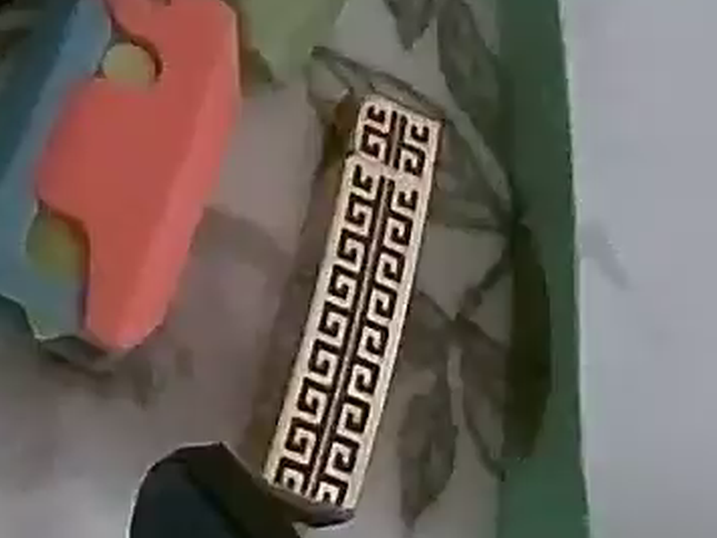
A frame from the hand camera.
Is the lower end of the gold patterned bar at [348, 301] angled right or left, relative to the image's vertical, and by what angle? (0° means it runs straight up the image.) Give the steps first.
Ends: lower [287, 517]; upper [392, 81]
Result: 14 degrees left
